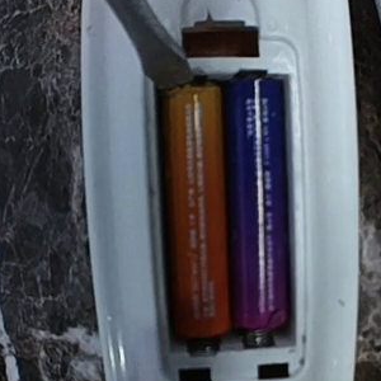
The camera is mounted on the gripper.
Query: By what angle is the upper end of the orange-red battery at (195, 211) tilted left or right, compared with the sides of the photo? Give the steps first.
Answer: Ends: upper (192, 84); lower (200, 337)
Result: 2 degrees left
